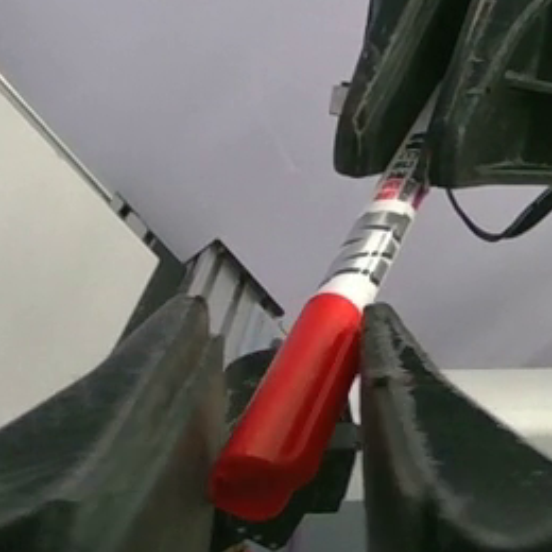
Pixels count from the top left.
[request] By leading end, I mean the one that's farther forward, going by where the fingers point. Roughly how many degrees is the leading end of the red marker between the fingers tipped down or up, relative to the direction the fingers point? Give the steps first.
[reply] Ends: upper column 436, row 110; lower column 238, row 518
Axis, lower to upper (right, down, forward): (0.34, -0.55, 0.76)
Fingers: (0.04, -0.82, 0.58)
Result: down by 19 degrees
